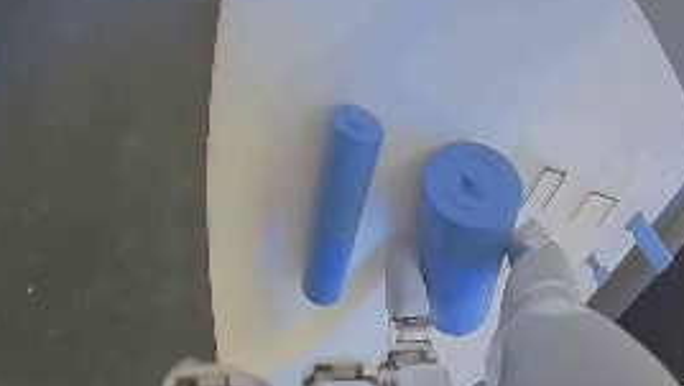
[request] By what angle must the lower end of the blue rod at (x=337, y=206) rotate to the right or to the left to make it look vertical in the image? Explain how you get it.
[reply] Ends: lower (x=321, y=305); upper (x=359, y=108)
Result: Turn it 11° right
